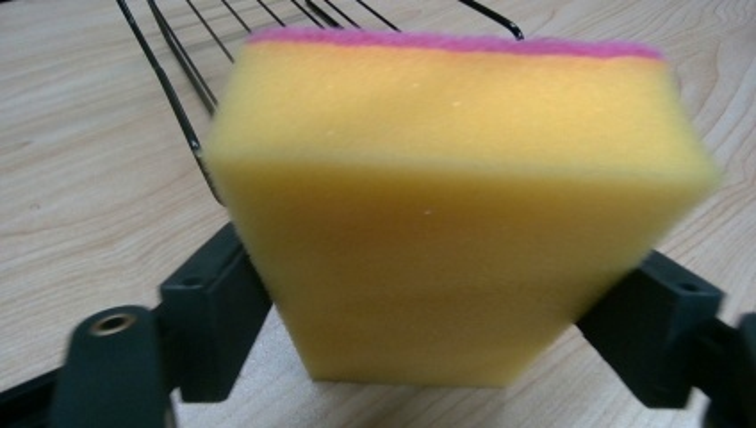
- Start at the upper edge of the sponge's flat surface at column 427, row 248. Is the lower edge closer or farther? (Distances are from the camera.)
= Farther.
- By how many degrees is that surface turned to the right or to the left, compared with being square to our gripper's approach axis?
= Left by 2 deg.
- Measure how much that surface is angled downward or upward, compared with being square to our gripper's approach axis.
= Down by 34 deg.
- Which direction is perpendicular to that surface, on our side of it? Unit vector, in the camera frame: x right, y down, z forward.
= x=-0.03, y=0.78, z=-0.62
